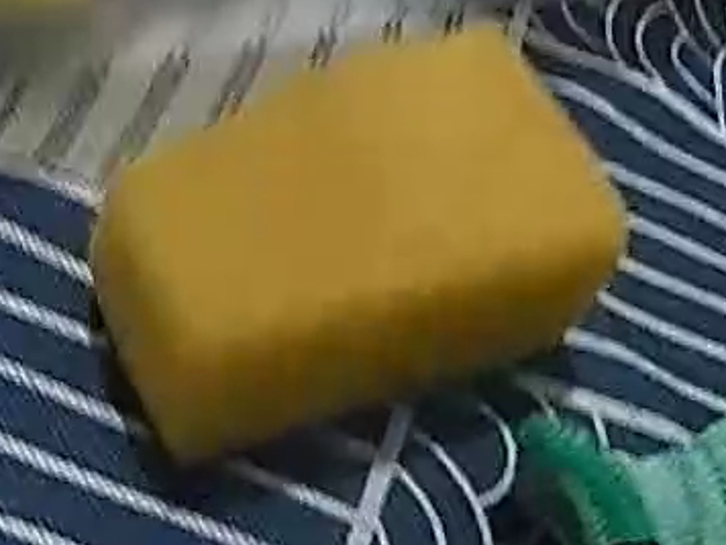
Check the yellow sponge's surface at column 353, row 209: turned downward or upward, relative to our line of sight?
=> up
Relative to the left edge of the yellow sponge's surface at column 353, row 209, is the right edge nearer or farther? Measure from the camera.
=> farther
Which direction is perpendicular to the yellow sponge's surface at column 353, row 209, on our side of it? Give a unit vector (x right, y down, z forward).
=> x=0.27, y=-0.54, z=-0.80
